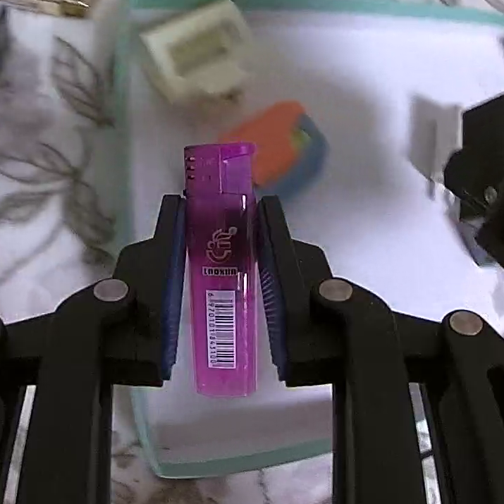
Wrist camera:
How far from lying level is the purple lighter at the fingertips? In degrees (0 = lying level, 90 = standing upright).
17°

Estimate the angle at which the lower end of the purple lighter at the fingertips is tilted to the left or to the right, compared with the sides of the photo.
3° to the right

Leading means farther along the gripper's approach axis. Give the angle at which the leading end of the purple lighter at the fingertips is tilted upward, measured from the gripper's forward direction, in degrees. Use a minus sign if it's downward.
68

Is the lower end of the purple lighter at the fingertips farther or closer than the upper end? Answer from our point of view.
Farther

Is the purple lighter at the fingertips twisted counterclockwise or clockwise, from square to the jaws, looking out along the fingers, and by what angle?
4° counterclockwise

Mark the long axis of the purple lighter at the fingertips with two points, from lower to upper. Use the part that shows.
(x=230, y=396) and (x=214, y=143)

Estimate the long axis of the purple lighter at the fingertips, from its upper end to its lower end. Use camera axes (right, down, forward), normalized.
[0.05, 0.97, 0.25]

